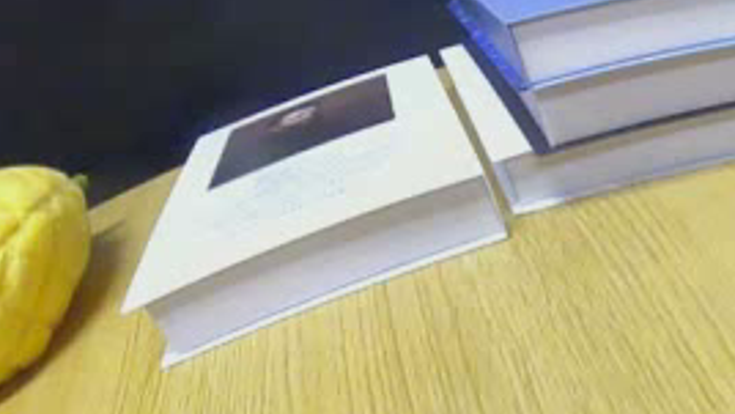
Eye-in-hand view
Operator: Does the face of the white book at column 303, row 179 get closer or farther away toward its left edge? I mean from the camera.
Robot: farther away
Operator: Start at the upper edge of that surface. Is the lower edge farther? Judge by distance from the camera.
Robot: no
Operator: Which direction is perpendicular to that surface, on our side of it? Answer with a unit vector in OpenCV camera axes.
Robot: [-0.37, -0.84, -0.38]
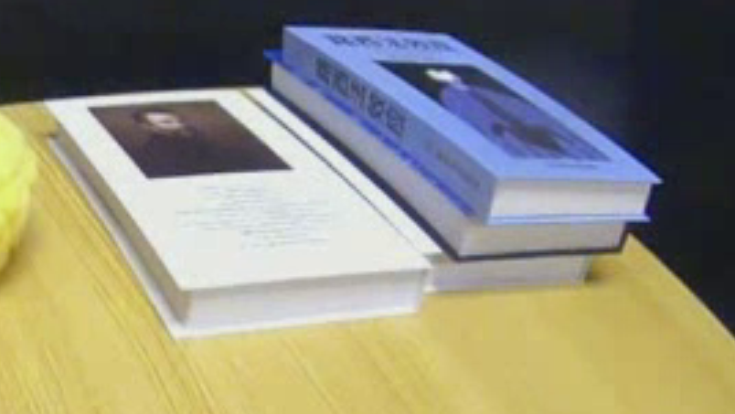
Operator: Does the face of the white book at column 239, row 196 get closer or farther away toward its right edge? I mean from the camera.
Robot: farther away
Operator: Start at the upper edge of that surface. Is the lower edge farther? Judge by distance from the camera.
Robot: no
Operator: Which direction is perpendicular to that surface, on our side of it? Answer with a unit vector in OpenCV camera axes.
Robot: [0.21, -0.86, -0.46]
